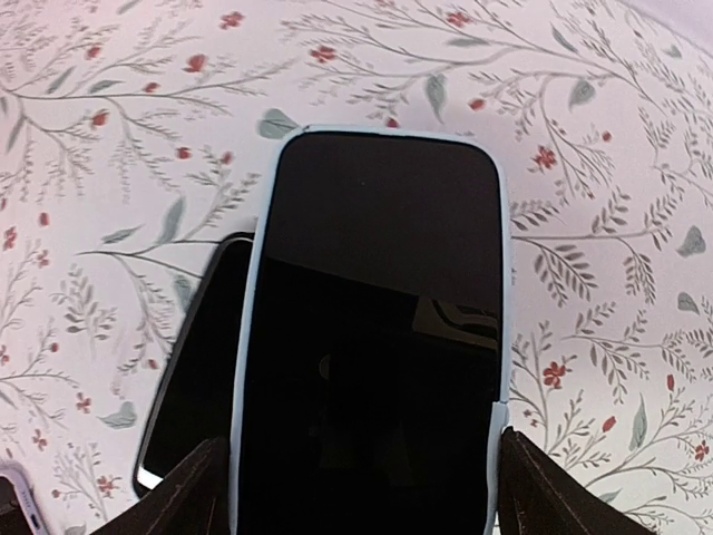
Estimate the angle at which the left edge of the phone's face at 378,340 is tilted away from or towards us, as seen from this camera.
towards us by 4°
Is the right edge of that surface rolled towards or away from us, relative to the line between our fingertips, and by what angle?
away from us by 1°
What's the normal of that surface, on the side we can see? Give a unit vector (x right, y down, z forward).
(0.01, -0.26, -0.97)
